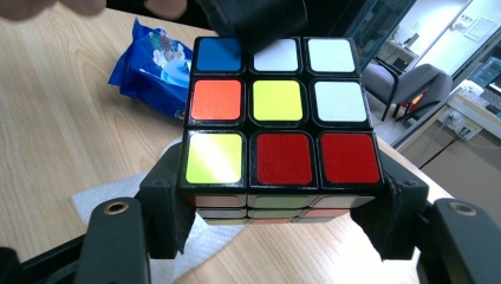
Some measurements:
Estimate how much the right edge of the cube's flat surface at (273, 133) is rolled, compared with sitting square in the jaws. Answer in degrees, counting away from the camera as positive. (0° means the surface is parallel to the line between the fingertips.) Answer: -1
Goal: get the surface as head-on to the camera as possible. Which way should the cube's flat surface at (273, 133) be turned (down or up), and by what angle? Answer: turn it 24 degrees down
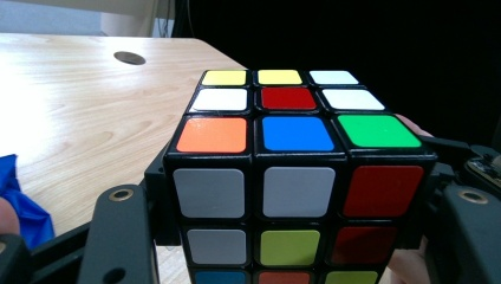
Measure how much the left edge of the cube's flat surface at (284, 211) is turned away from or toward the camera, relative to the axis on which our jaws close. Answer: 2 degrees away from the camera
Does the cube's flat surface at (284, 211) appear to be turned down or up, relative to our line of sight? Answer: down
